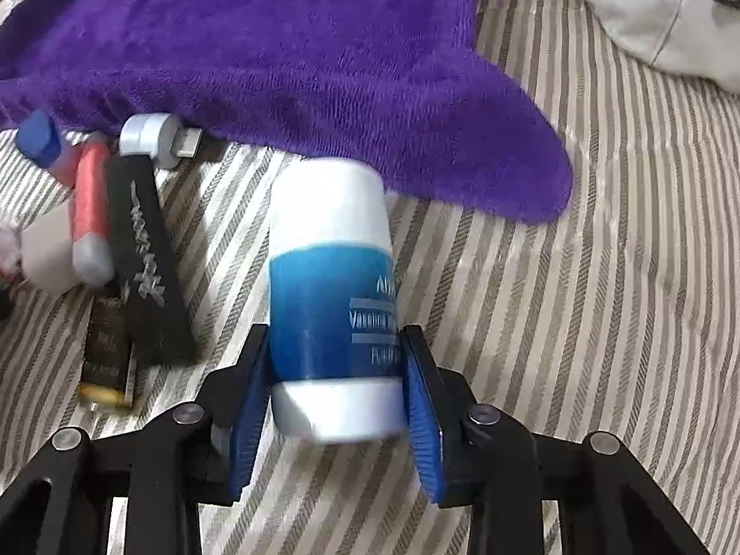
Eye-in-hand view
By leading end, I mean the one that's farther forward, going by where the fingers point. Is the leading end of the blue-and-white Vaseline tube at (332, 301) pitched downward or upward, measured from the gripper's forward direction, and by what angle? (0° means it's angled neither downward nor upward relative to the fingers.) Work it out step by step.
Ends: upper (322, 158); lower (343, 442)
Axis, lower to upper (right, down, forward): (-0.10, -0.97, 0.24)
Fingers: (-0.08, -0.36, 0.93)
Result: upward by 54°
